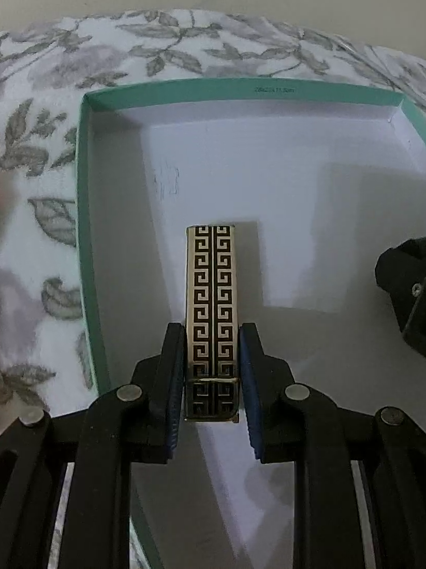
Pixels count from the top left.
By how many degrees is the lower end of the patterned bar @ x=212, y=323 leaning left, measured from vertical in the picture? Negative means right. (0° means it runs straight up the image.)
0
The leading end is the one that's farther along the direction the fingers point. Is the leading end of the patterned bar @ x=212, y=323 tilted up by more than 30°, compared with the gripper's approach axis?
yes
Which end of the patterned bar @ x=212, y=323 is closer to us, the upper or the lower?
lower
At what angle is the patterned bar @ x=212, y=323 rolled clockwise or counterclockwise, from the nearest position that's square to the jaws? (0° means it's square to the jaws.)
1° clockwise
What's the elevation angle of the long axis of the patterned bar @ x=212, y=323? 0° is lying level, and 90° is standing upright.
0°
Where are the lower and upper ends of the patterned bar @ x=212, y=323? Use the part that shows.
x=211, y=421 and x=212, y=226
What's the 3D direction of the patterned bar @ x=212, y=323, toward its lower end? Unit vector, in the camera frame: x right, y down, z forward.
(0.00, 0.95, -0.32)
